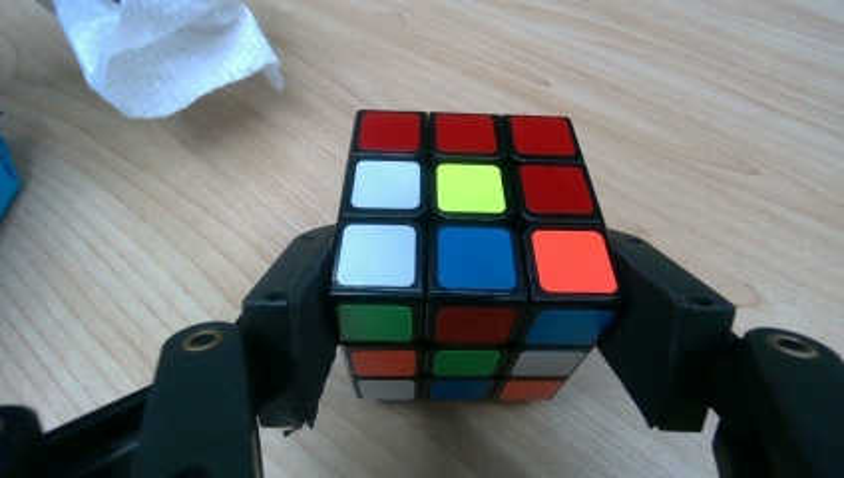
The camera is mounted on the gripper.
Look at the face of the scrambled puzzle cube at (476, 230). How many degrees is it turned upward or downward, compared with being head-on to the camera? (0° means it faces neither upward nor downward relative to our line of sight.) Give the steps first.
Normal (right, down, forward): x=0.04, y=-0.54, z=-0.84
Result: 34° upward

